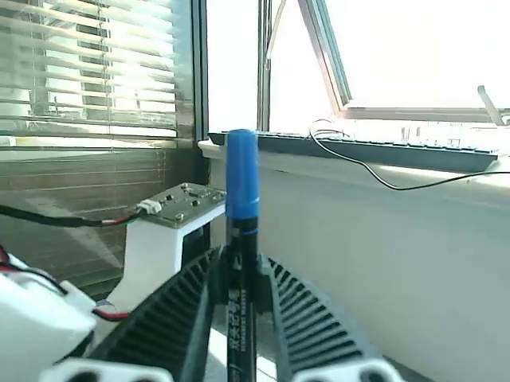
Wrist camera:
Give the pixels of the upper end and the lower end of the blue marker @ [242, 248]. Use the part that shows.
[242, 130] and [241, 381]
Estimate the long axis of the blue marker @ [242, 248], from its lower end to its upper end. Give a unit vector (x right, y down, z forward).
[0.01, -0.99, -0.14]
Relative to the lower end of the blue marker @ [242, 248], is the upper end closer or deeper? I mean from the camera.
Closer.
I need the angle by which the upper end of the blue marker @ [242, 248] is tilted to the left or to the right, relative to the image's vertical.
0 deg.
